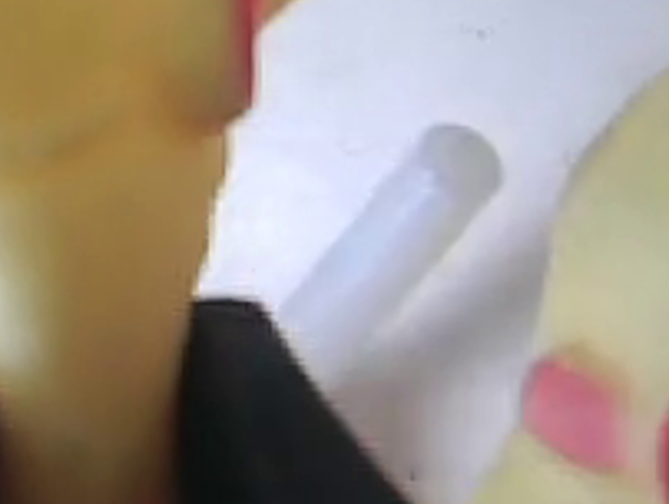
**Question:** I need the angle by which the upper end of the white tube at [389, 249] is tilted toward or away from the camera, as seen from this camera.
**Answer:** toward the camera by 35 degrees

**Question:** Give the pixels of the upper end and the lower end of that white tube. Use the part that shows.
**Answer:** [486, 140] and [293, 359]

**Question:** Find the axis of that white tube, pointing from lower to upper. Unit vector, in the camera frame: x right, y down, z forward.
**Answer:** x=0.52, y=-0.61, z=-0.59

